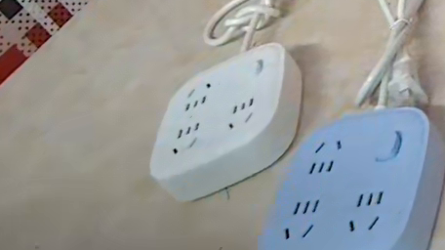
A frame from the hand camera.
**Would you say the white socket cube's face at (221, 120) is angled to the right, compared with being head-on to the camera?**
no

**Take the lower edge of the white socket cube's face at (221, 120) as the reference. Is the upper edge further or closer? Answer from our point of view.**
further

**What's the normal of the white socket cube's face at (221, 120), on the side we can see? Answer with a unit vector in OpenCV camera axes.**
x=-0.56, y=-0.62, z=-0.54

